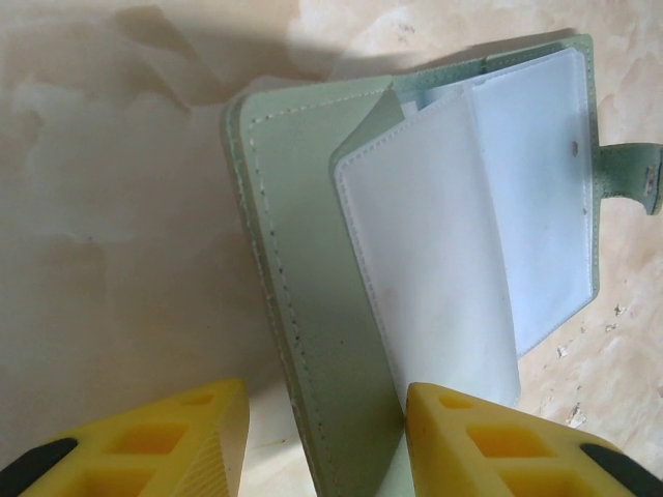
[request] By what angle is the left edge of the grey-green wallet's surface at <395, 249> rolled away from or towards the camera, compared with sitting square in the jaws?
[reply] Towards by 41 degrees.
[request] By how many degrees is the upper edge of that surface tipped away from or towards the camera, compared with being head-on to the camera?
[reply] Towards by 3 degrees.
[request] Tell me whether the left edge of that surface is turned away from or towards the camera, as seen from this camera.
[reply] Towards.
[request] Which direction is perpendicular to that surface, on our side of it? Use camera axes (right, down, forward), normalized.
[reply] (0.66, 0.04, -0.75)
